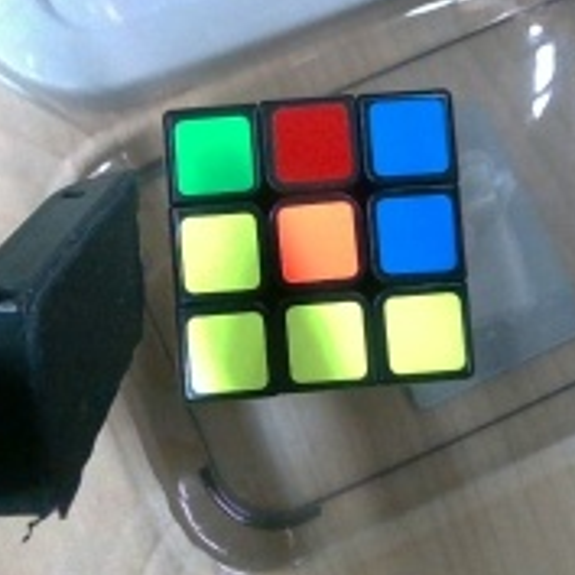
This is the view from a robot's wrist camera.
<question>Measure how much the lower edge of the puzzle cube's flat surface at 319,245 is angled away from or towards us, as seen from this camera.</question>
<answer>0°</answer>
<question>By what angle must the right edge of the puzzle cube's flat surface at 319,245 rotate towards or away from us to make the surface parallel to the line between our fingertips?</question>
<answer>0°</answer>
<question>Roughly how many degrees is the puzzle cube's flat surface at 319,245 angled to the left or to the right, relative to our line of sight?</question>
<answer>to the right by 2°</answer>
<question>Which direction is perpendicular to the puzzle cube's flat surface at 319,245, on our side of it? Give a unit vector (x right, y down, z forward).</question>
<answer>x=-0.01, y=0.07, z=-1.00</answer>
